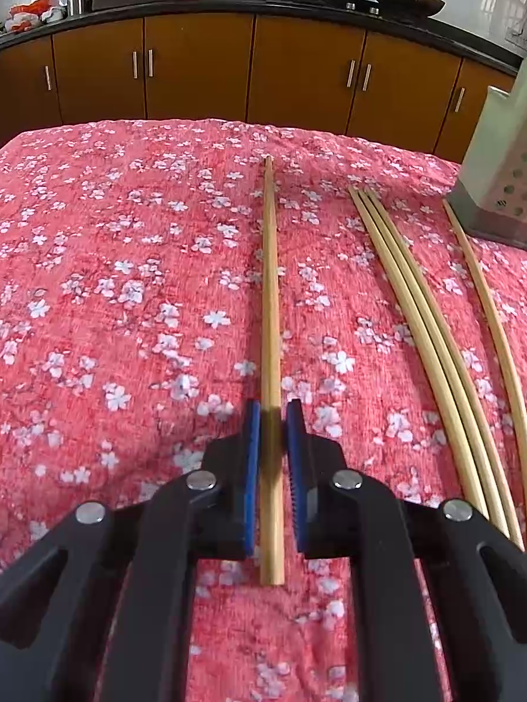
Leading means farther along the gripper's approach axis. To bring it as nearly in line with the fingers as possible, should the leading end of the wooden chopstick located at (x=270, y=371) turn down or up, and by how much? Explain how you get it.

Ends: upper (x=269, y=156); lower (x=272, y=585)
Axis, lower to upper (right, down, forward): [0.01, -0.82, 0.57]
Fingers: [0.01, -0.33, 0.94]
Result: Turn it down by 36°

